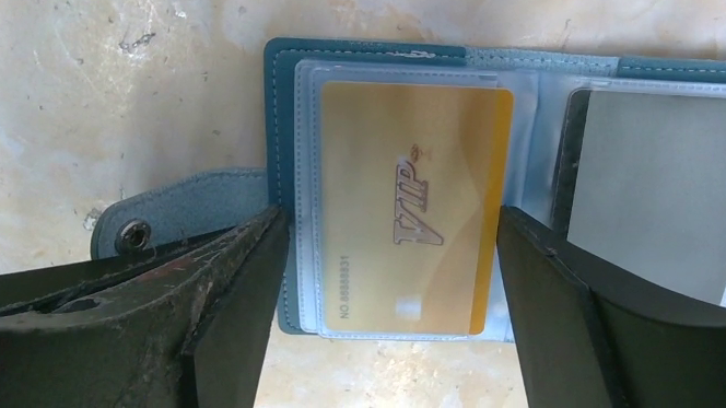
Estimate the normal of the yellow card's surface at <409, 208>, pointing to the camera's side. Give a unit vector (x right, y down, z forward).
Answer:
[-0.10, 0.43, -0.90]
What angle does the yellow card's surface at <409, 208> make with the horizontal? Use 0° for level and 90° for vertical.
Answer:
1°
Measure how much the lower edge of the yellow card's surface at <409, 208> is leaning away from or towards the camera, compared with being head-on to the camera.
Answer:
away from the camera by 26°
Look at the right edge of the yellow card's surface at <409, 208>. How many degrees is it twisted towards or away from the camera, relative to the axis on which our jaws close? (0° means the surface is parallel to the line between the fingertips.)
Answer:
towards the camera by 1°
